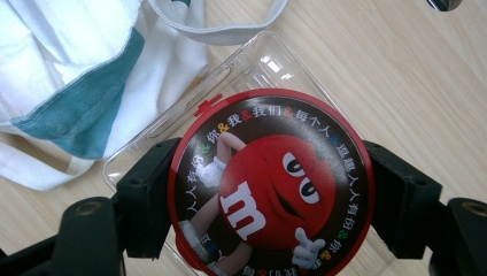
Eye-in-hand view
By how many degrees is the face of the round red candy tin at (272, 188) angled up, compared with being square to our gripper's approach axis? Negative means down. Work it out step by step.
Normal (right, down, forward): [0.00, 0.00, -1.00]
Fingers: [-0.01, -0.31, 0.95]
Result: 18
